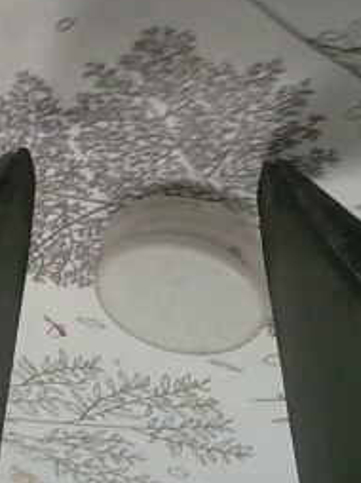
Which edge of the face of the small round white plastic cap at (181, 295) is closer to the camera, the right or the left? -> right
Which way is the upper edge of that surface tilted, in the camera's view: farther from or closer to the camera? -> closer
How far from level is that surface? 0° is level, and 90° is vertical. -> 3 degrees
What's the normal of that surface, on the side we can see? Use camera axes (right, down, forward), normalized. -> (-0.20, 0.71, -0.68)
